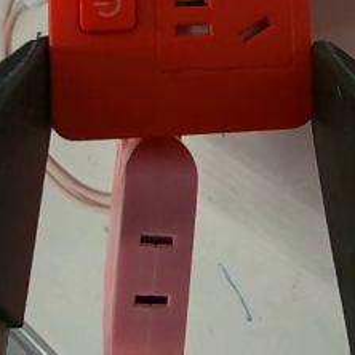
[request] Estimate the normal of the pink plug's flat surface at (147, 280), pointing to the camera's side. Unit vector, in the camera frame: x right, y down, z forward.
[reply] [0.05, 0.36, -0.93]
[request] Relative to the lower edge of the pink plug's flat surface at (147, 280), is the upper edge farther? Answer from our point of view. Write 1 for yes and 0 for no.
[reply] 0
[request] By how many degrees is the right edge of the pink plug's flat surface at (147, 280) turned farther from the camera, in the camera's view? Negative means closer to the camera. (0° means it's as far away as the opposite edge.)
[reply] 1
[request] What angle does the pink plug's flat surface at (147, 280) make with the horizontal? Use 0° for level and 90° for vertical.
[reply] 46°
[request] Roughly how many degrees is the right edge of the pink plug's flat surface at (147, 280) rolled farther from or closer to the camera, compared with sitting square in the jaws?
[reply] 4° farther
